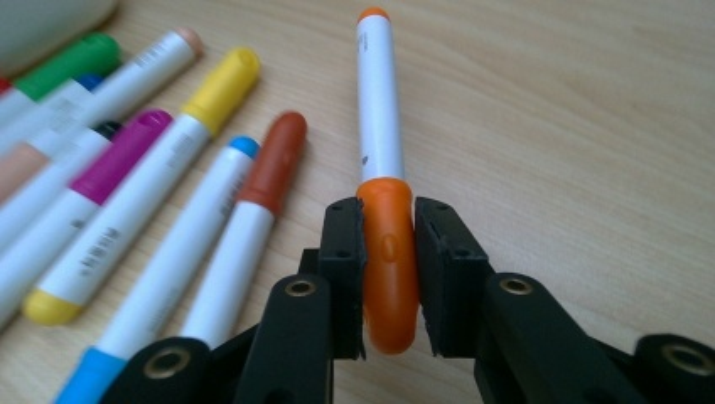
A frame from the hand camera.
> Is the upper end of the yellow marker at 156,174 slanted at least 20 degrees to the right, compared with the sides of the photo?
Yes.
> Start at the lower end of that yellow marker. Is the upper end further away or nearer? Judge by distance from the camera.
Further away.
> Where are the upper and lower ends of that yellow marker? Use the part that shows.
253,52 and 38,322
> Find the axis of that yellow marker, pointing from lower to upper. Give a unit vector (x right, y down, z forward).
[0.41, -0.82, 0.40]
